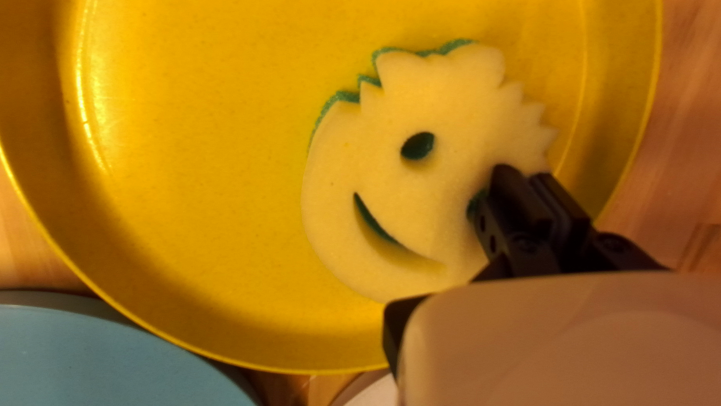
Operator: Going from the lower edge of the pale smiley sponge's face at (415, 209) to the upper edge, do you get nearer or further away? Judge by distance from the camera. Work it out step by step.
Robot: Normal (right, down, forward): x=0.01, y=0.32, z=-0.95
Result: nearer
